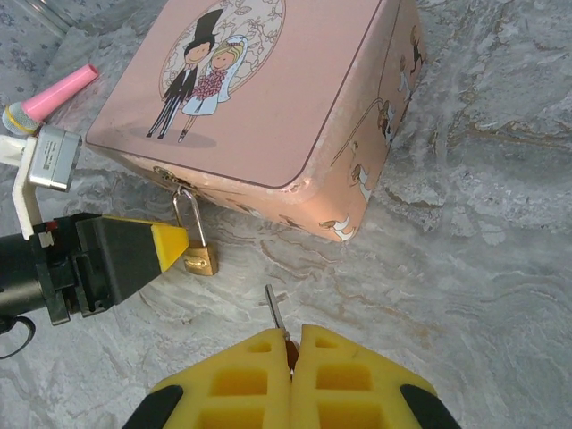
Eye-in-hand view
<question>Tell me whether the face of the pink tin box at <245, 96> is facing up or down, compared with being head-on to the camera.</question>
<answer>up</answer>
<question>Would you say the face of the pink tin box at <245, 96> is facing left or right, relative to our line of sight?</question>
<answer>left</answer>
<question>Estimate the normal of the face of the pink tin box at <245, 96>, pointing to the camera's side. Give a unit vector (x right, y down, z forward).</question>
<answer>[-0.47, -0.37, -0.80]</answer>
